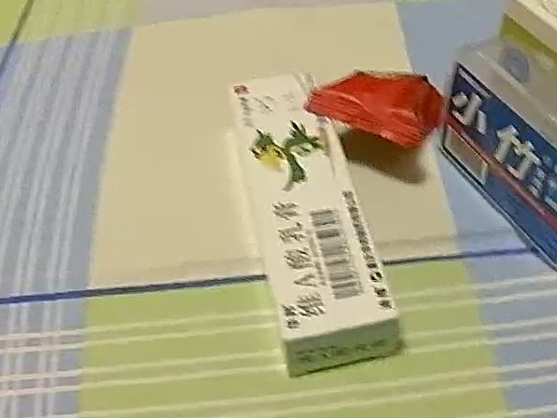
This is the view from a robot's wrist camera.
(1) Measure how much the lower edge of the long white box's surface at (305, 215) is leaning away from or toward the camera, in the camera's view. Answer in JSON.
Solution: {"direction": "toward", "degrees": 38}
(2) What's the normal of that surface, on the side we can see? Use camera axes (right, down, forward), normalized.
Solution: x=-0.05, y=-0.63, z=-0.78
